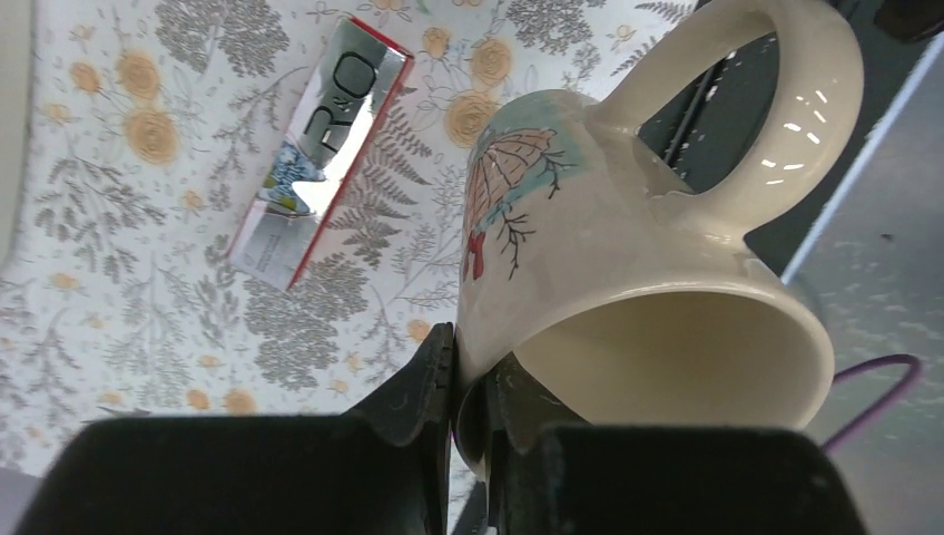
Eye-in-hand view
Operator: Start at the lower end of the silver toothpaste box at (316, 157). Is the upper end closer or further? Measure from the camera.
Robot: Closer
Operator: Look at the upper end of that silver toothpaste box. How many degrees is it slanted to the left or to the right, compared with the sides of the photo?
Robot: Right by 26 degrees
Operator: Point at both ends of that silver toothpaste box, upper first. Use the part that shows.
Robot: (378, 32) and (257, 279)
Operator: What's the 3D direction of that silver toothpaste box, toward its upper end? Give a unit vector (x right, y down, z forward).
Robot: [0.53, -0.79, -0.31]
